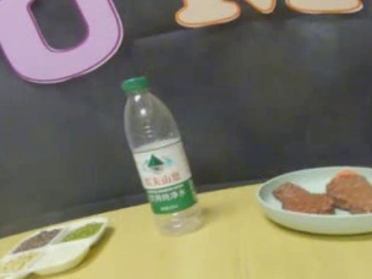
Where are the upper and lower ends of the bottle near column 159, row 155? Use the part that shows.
column 132, row 78 and column 185, row 233
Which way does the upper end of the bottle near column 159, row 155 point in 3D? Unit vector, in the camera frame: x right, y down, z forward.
x=-0.26, y=-0.97, z=-0.02
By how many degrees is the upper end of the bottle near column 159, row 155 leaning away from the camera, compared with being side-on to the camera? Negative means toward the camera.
-3
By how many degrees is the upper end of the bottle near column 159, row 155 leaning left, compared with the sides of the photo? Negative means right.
19
